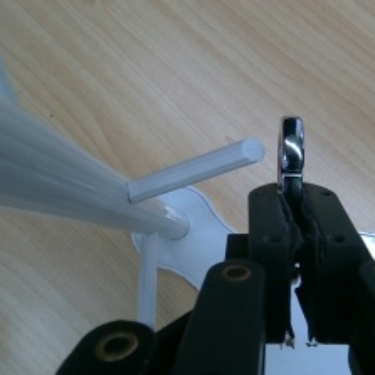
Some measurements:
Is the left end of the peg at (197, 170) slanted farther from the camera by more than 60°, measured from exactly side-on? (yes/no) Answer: no
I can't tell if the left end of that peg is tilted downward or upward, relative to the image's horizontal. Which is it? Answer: down
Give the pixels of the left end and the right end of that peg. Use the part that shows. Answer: (127, 194) and (263, 147)
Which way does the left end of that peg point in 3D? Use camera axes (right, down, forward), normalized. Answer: (-0.73, 0.24, 0.64)
